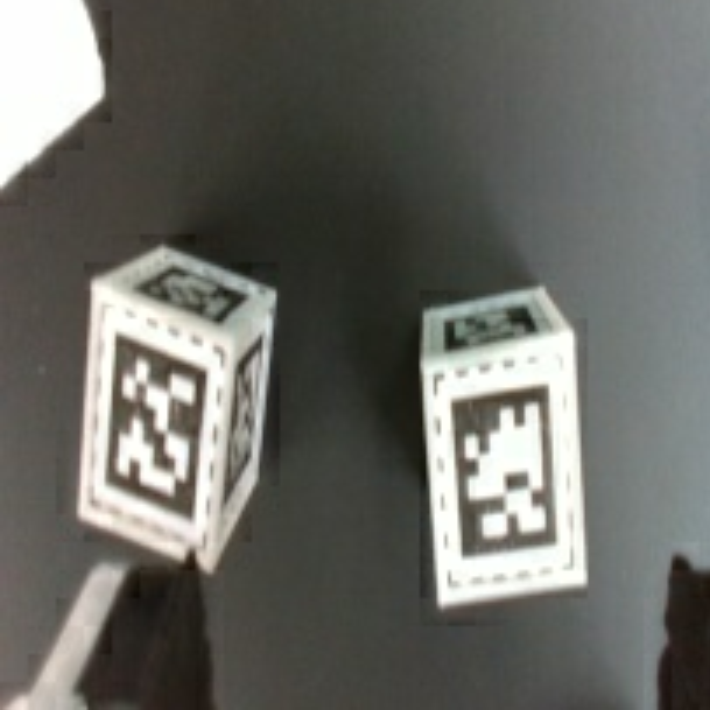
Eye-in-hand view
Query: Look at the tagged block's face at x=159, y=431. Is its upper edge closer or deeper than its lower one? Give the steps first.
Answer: Normal (right, down, forward): [-0.16, 0.23, -0.96]
Result: Closer
